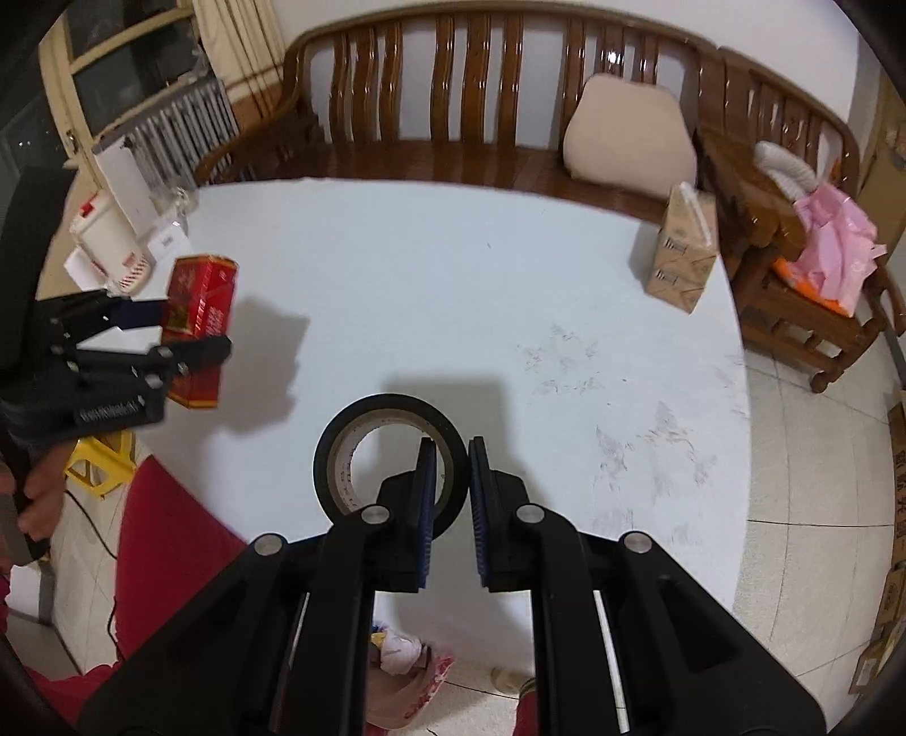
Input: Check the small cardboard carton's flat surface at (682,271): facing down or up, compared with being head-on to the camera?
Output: down
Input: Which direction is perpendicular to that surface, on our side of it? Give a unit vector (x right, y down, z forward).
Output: [-0.53, 0.76, -0.39]
